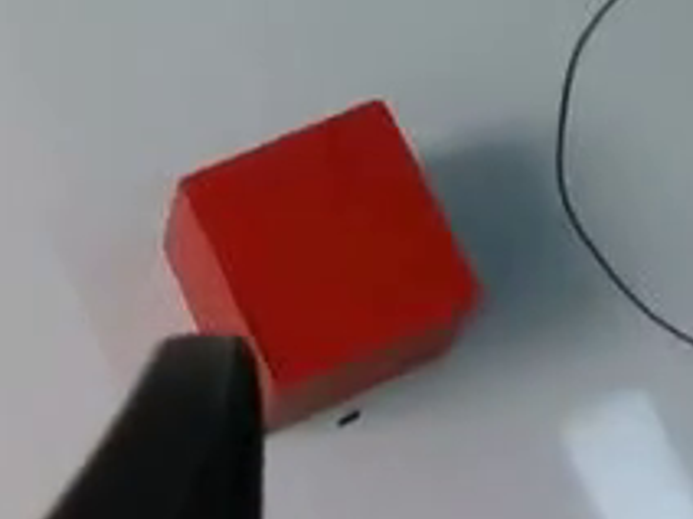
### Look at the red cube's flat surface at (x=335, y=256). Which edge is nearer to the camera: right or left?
The left edge

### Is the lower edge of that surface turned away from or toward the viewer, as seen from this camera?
Toward the viewer

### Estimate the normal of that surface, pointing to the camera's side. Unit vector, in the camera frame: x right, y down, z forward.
(0.15, -0.29, -0.95)

